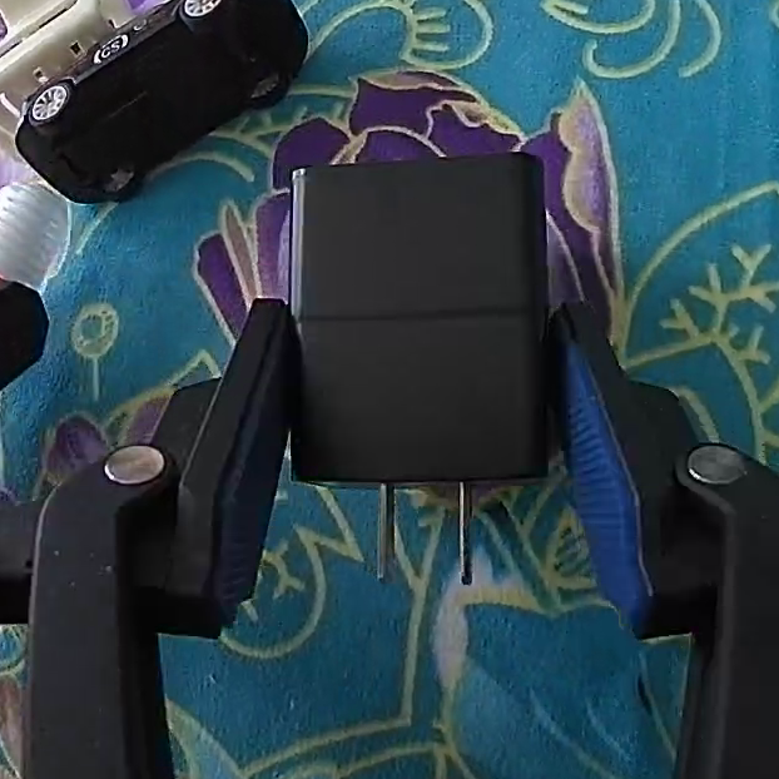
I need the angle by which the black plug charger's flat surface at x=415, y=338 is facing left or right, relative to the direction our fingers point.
left by 11°
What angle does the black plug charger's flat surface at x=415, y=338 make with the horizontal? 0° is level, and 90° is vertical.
11°
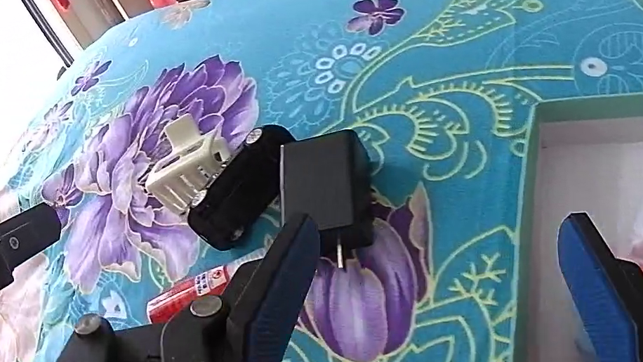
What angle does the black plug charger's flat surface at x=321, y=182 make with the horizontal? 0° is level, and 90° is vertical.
7°
